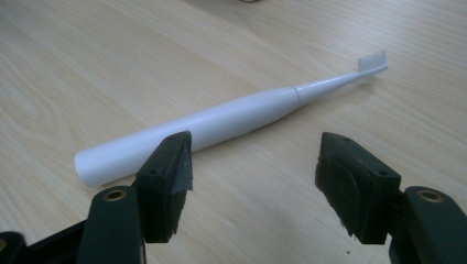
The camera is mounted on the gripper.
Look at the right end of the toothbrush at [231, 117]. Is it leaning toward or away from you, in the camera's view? Away.
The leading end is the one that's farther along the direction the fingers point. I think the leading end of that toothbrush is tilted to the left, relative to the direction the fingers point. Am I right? No.
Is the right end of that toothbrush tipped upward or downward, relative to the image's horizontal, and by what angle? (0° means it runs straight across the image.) Up by 18 degrees.
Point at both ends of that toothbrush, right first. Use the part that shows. [390, 66] and [74, 167]
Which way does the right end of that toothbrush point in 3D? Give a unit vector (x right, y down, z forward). x=0.93, y=-0.31, z=0.17
